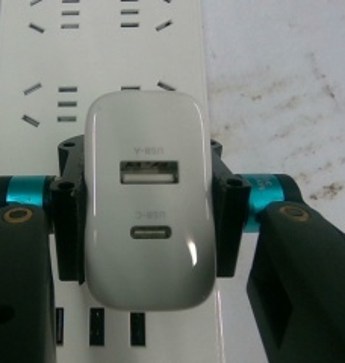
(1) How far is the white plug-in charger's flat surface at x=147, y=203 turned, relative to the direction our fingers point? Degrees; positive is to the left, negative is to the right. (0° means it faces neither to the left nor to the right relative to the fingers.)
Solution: 1
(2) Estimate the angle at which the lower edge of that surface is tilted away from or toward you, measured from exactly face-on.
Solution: 6 deg toward me.
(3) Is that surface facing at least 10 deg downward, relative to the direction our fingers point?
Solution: No.
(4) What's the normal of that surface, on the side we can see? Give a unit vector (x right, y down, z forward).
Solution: (0.17, -0.17, -0.97)
